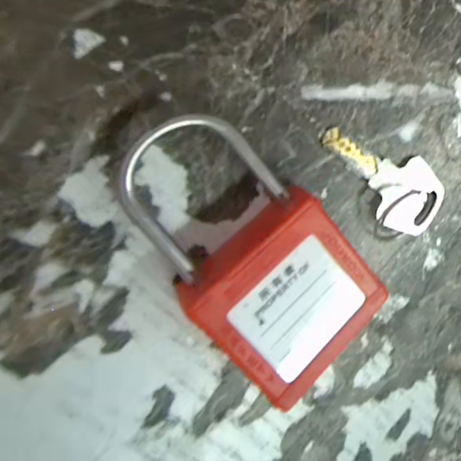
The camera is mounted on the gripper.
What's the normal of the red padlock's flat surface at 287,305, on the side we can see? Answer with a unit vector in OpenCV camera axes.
x=0.22, y=0.26, z=-0.94
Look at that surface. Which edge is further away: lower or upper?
lower
